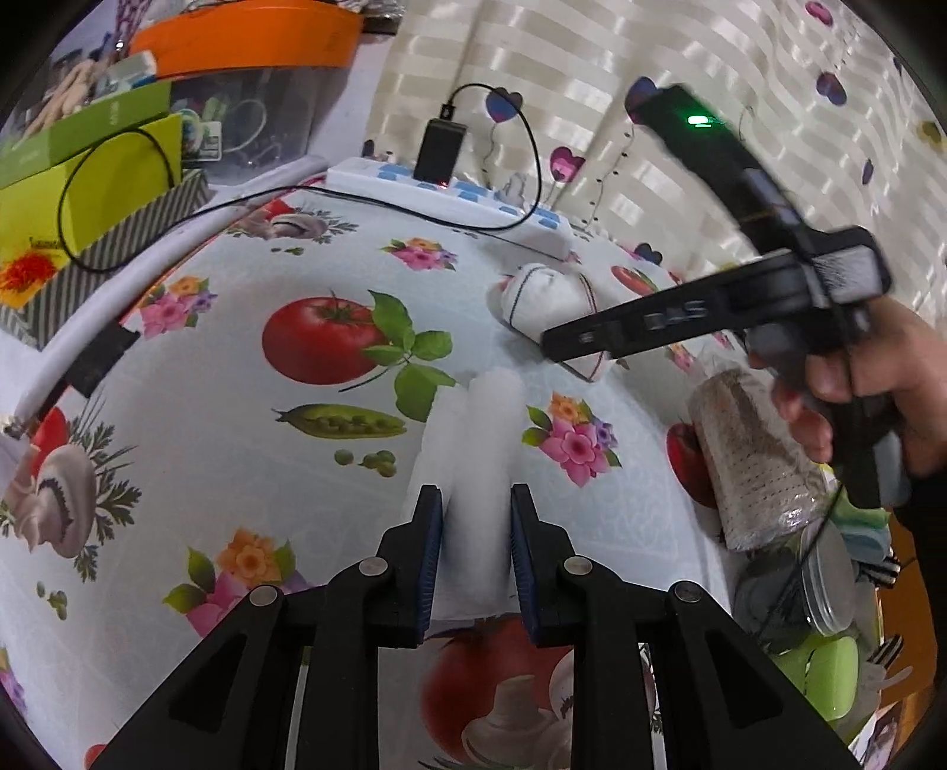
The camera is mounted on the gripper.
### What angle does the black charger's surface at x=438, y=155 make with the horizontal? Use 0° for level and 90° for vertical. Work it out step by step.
Normal (right, down, forward): (0.01, 0.74, -0.67)
Up: (0.30, -0.65, -0.70)
Result: 89 degrees

